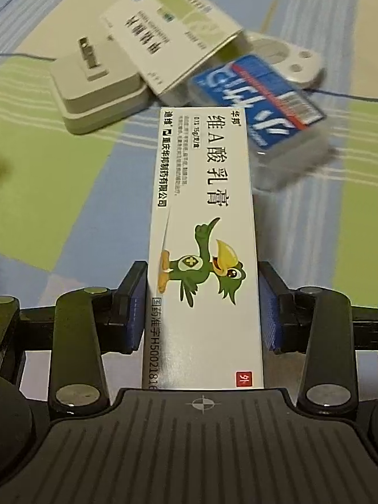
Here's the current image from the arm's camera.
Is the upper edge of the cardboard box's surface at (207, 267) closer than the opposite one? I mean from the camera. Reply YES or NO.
NO
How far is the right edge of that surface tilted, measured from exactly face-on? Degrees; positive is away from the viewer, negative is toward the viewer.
-2
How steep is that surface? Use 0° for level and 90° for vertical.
2 degrees
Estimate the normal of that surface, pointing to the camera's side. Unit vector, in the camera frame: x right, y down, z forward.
x=-0.07, y=-0.47, z=-0.88
